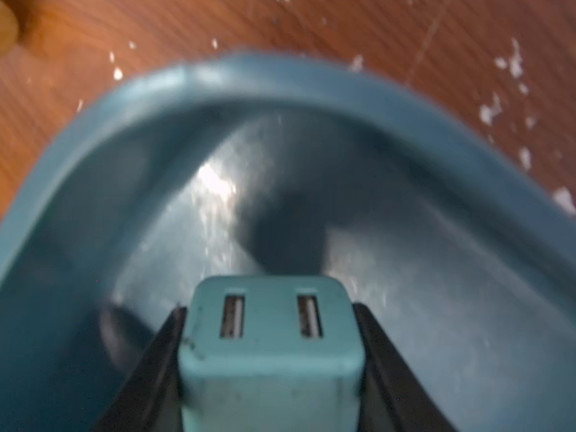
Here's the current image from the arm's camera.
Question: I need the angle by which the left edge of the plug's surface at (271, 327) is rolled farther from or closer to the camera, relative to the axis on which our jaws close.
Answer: closer by 1 deg

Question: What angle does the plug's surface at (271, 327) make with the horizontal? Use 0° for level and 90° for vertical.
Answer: 80 deg

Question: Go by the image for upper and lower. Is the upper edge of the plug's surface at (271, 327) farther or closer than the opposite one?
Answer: farther

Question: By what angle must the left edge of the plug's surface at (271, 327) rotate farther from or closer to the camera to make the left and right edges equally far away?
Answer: turn it farther from the camera by 3 deg

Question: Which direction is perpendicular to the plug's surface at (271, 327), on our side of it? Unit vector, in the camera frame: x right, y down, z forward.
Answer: (0.07, -0.79, -0.61)

